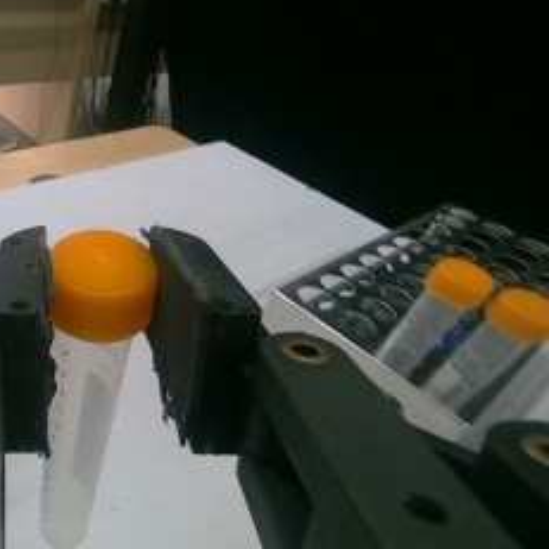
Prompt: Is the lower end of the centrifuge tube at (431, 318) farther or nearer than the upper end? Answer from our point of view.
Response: farther

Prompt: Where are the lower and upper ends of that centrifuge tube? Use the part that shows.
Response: (389, 367) and (476, 265)

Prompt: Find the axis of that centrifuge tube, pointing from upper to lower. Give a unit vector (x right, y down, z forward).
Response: [-0.31, 0.70, 0.65]

